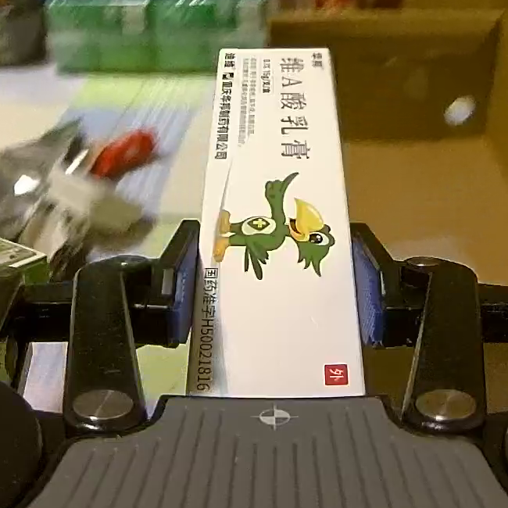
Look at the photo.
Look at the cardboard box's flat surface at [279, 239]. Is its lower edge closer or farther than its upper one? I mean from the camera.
Closer.
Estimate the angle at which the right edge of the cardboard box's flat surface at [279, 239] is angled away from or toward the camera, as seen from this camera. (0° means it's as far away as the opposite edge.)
Toward the camera by 1 deg.
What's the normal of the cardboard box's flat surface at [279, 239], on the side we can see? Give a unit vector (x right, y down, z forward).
(-0.05, -0.55, -0.84)
